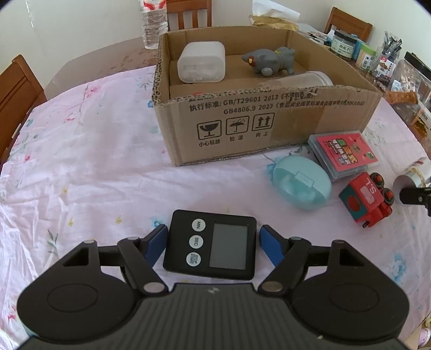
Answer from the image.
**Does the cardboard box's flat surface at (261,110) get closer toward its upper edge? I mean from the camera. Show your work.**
Normal (right, down, forward): [0.22, 0.80, -0.56]
Result: Yes

